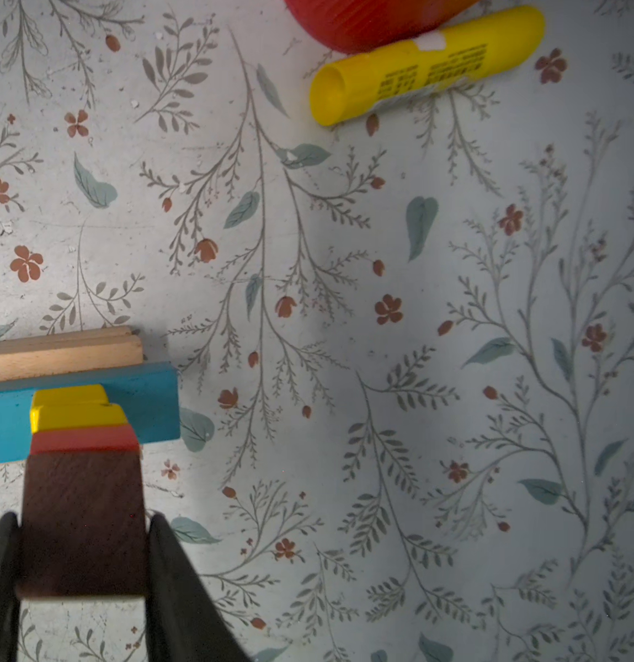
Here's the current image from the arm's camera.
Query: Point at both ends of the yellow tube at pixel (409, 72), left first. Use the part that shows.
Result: (310, 103) and (544, 28)
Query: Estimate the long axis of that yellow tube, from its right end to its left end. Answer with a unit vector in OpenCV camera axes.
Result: [-0.82, 0.28, -0.50]
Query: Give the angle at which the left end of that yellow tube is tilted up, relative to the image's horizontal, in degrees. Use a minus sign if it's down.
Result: -18
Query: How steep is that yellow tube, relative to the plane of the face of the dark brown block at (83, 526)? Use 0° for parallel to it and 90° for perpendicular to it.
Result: 5 deg
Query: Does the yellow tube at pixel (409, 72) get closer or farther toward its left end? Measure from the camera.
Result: closer
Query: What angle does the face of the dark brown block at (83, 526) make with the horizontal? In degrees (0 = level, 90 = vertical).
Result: 33 deg
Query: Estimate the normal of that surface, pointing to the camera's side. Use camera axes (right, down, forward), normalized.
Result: [0.45, -0.40, -0.79]
